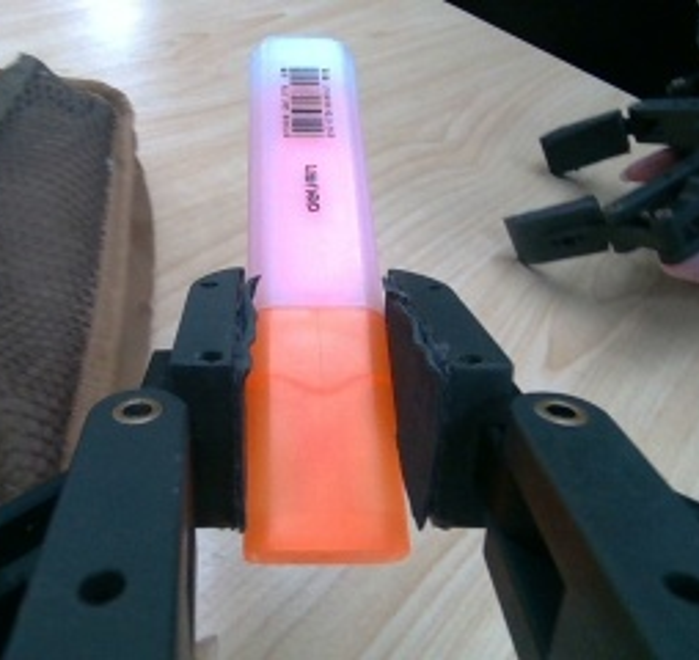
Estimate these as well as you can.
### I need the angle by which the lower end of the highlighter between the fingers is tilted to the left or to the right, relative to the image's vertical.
3° right

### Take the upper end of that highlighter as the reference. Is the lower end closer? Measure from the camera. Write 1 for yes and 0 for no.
1

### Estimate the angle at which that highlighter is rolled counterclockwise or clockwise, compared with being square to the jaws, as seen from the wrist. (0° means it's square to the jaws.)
1° CCW

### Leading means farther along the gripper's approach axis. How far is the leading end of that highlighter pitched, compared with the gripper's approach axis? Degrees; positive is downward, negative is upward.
-46

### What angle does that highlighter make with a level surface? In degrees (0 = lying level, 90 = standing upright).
14°

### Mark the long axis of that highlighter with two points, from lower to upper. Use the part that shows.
(327, 564) and (299, 35)

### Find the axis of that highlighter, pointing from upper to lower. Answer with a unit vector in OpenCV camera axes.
(0.07, 0.90, -0.44)

